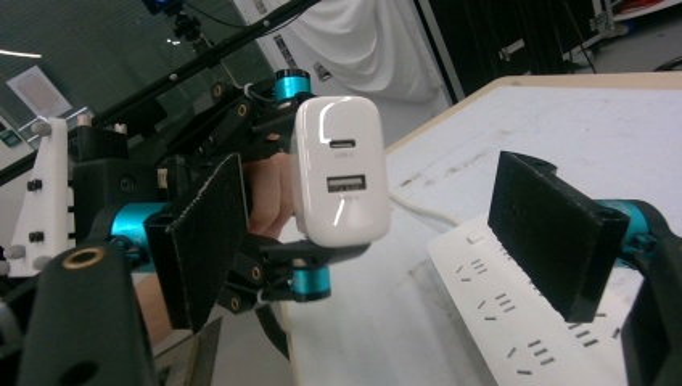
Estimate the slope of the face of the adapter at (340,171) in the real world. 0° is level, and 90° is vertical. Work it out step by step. Normal (right, down, forward): [0.19, -0.12, -0.97]
Up: [-0.47, -0.79, -0.39]
Result: 67 degrees
